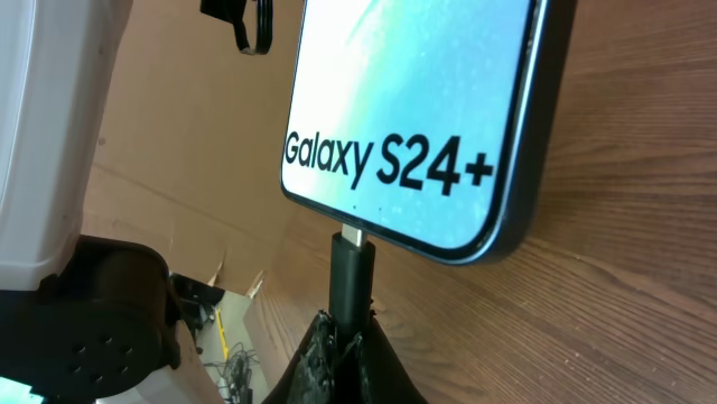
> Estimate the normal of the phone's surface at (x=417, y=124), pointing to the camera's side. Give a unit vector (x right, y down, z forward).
x=-0.74, y=-0.09, z=-0.67
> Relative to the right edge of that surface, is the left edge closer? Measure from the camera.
No
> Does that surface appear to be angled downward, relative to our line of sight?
No
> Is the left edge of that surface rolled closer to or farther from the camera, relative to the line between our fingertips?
Farther
